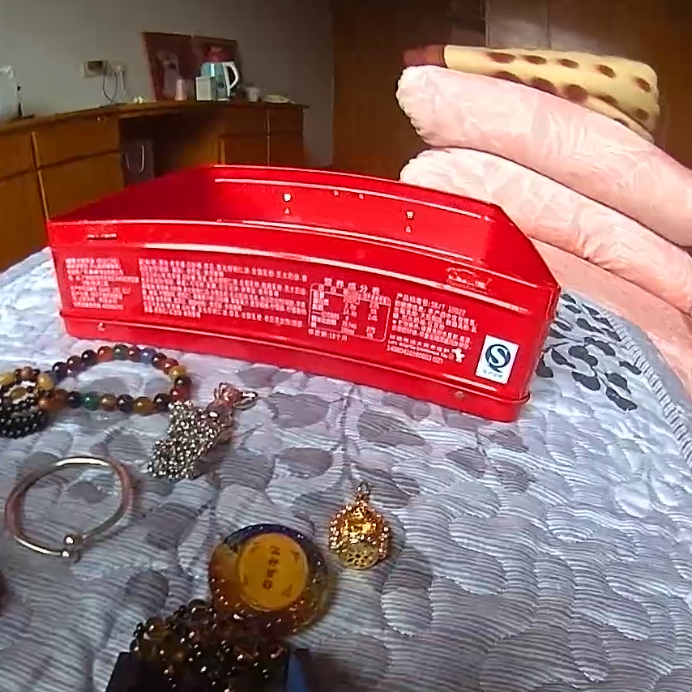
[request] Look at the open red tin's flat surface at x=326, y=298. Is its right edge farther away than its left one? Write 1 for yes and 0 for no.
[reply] 0
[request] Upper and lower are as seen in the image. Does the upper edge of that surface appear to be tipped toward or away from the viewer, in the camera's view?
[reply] toward
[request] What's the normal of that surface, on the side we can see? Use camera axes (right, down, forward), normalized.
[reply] [-0.17, 0.42, -0.89]
